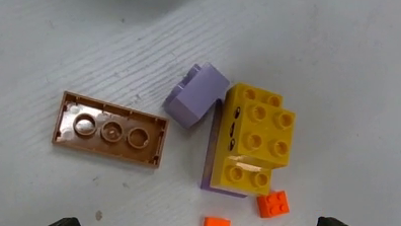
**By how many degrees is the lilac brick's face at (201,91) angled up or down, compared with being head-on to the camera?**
17 degrees up

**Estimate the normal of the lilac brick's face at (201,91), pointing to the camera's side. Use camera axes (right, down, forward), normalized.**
[0.31, -0.23, -0.92]

